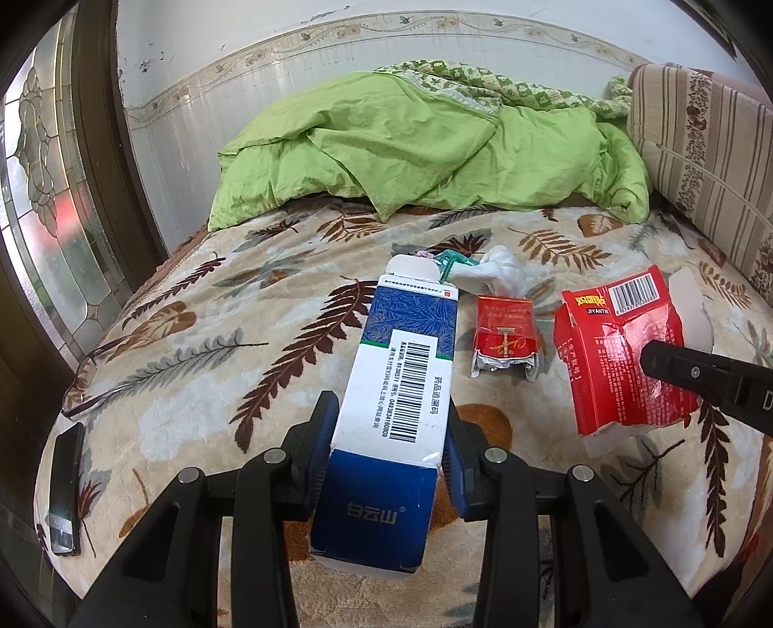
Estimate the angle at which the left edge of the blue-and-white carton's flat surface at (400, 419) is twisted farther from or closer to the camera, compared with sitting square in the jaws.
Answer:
1 degree closer to the camera.
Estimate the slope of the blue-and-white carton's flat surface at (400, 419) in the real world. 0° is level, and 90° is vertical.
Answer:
19 degrees.
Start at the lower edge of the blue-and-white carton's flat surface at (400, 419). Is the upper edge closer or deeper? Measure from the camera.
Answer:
Deeper.
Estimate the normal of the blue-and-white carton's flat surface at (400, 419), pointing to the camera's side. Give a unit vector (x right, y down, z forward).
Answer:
(0.03, -0.60, -0.80)
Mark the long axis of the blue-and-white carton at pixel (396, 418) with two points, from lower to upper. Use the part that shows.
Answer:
(364, 575) and (422, 257)
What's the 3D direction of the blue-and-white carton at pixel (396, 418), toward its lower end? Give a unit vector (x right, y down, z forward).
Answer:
(-0.18, 0.78, -0.59)
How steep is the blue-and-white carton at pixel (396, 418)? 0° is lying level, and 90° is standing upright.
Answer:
15 degrees.
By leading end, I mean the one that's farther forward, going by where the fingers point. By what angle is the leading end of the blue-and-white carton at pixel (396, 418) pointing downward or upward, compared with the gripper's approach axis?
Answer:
39 degrees upward.
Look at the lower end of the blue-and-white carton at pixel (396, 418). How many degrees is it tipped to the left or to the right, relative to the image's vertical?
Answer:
10 degrees to the left.
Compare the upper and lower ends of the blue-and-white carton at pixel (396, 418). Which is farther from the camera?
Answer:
The upper end.
